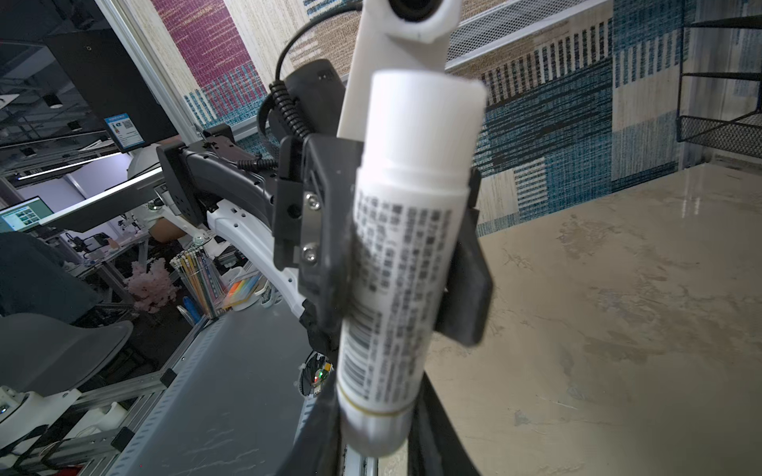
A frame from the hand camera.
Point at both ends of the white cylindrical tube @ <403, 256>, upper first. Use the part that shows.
<434, 72> and <368, 456>

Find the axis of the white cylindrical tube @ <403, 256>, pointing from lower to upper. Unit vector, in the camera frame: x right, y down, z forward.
(0.14, -0.94, -0.31)

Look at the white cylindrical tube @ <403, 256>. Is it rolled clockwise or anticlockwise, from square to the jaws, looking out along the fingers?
clockwise

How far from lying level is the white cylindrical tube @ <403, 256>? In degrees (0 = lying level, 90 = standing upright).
60°

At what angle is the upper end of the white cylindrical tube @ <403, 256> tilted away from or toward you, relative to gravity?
3° away from me

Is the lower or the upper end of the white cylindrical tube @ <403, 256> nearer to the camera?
the upper end

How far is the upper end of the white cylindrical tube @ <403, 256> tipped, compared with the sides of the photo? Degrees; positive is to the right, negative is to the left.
10

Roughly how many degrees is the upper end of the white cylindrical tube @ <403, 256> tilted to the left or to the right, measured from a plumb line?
30° to the right

